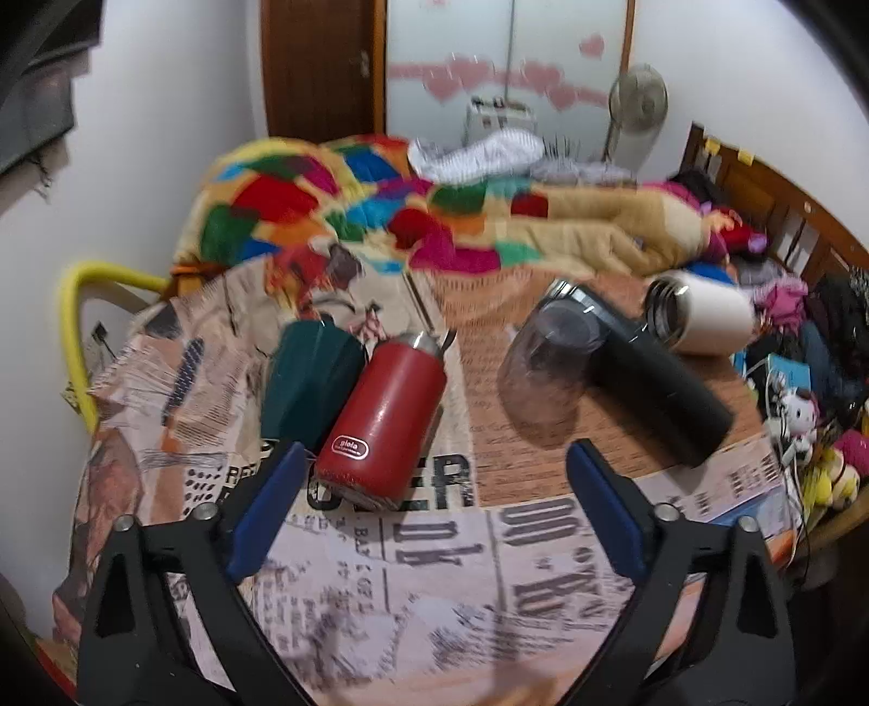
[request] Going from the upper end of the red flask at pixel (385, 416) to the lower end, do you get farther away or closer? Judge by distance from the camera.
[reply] Closer.
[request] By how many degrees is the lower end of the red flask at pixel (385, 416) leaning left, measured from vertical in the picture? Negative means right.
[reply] 24
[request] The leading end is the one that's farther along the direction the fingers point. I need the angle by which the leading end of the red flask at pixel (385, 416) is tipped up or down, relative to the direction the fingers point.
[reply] Up by 33 degrees.
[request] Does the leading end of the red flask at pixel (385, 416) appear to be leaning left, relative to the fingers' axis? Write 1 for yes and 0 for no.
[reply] 0
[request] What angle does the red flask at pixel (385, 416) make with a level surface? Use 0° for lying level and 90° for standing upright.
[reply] 1 degree.
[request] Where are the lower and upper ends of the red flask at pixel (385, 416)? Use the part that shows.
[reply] (349, 500) and (422, 331)
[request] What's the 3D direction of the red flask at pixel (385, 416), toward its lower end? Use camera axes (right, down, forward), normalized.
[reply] (-0.28, 0.72, -0.63)
